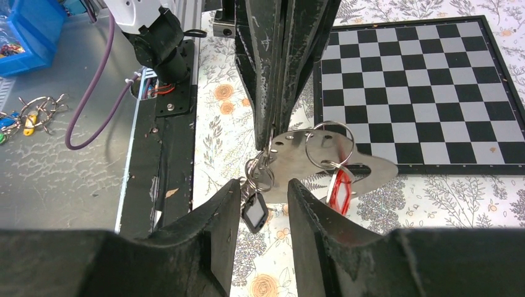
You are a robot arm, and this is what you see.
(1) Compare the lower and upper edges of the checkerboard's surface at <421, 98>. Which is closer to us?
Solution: the lower edge
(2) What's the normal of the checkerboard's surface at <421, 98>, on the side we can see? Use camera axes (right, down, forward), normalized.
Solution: [-0.15, -0.44, -0.89]
